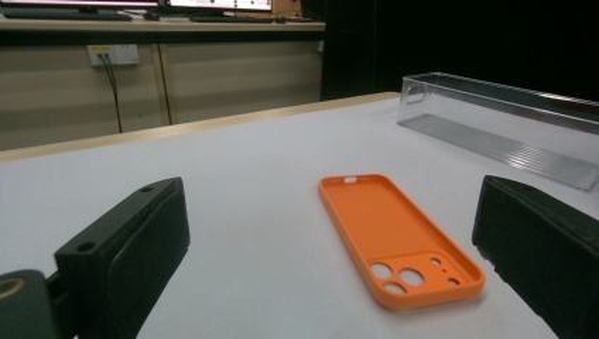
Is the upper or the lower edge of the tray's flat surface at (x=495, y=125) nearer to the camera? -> The upper edge.
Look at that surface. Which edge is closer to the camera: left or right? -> The right edge.
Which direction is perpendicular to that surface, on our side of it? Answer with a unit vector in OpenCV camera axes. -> (-0.78, 0.30, -0.54)
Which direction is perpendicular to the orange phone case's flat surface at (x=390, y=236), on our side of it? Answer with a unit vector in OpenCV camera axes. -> (0.03, -0.87, -0.49)
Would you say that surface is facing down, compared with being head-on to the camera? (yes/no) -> No.
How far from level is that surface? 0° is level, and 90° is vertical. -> 1 degree.
